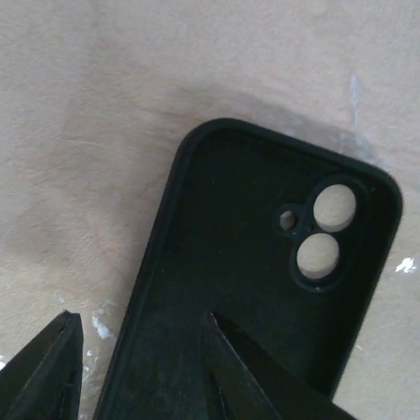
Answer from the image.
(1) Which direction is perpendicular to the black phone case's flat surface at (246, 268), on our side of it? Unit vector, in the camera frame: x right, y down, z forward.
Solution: [0.27, 0.13, -0.95]
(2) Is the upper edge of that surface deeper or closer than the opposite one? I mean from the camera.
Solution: Closer
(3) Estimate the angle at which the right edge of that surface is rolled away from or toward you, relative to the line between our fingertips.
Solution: Away from me by 5 degrees
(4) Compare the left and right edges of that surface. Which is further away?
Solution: The right edge
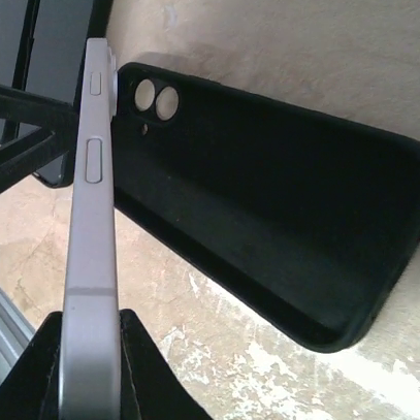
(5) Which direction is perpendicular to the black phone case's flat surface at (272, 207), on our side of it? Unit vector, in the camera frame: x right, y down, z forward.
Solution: [-0.61, 0.03, -0.79]
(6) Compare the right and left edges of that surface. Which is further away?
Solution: The left edge
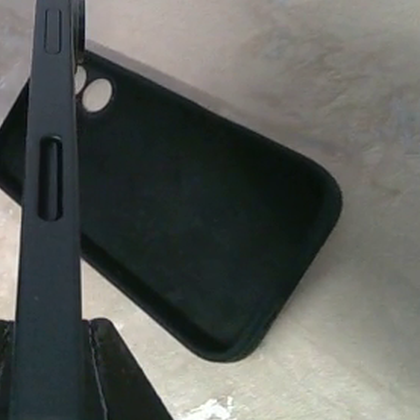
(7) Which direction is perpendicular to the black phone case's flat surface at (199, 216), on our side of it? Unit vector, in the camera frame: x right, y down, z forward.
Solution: [-0.37, -0.21, -0.90]
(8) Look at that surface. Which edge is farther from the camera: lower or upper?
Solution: The upper edge
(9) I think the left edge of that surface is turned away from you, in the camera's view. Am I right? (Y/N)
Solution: Y
